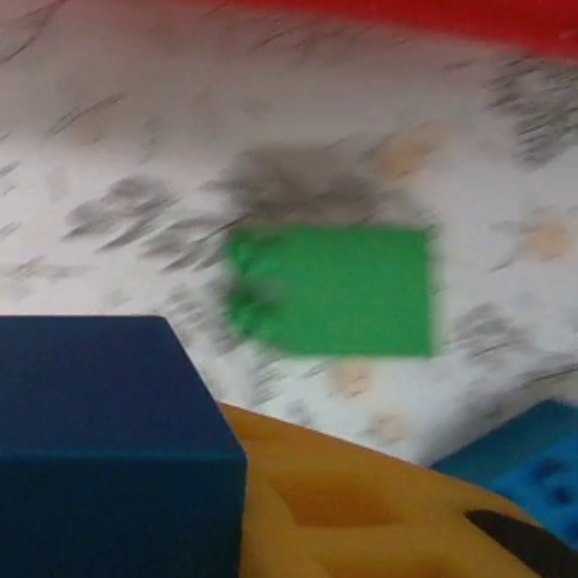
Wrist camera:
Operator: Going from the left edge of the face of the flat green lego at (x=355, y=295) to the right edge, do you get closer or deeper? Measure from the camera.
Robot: deeper
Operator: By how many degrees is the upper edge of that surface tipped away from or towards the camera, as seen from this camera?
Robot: towards by 5 degrees
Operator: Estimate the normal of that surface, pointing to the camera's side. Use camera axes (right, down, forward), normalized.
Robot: [0.37, 0.08, -0.92]
